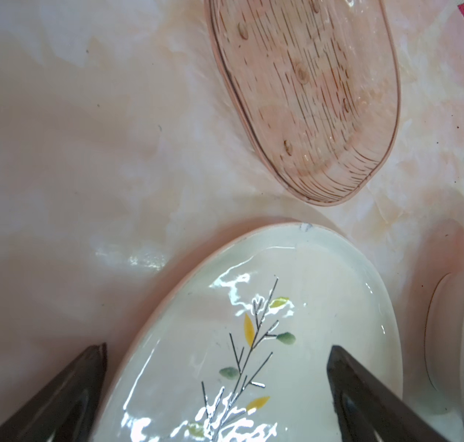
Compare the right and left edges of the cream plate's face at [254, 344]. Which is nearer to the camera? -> the left edge
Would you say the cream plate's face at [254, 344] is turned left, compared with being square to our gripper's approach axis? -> no
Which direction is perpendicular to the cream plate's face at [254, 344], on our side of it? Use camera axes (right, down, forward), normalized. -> (0.52, 0.01, -0.85)
